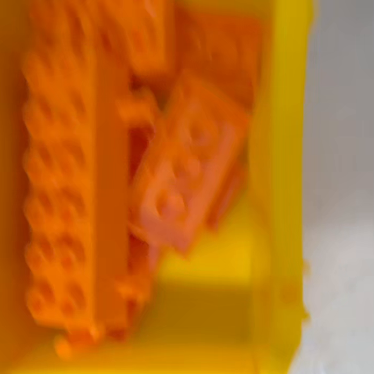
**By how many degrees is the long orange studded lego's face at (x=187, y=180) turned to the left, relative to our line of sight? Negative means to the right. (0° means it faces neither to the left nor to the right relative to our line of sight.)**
-4

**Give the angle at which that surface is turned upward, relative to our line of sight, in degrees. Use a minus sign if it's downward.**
7

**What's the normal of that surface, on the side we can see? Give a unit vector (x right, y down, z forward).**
x=0.06, y=-0.10, z=-0.99

